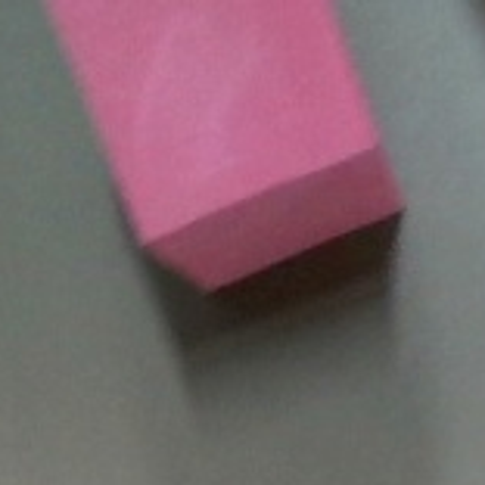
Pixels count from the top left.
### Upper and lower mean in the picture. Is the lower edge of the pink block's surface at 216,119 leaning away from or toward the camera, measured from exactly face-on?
toward

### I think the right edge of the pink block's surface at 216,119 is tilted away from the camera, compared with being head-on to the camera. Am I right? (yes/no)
no

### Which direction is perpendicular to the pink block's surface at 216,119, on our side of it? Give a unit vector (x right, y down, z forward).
[-0.19, -0.21, -0.96]

